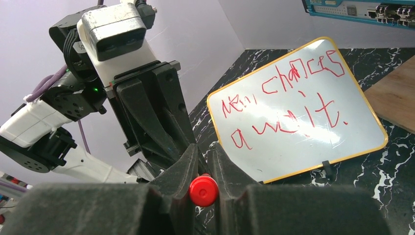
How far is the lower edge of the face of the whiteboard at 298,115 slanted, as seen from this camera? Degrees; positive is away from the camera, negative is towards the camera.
-9
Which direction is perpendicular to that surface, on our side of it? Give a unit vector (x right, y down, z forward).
(-0.47, -0.15, -0.87)
